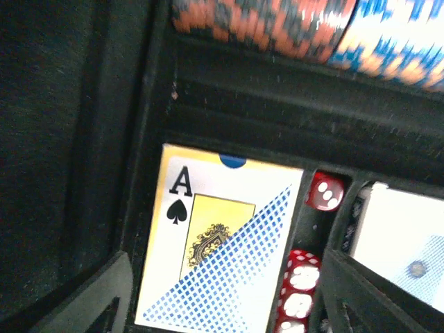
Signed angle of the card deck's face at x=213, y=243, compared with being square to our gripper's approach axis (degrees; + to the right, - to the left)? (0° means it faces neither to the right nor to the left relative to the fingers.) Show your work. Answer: Normal (right, down, forward): x=0.01, y=0.12, z=-0.99
Fingers: x=0.01, y=-0.41, z=0.91
Result: 1
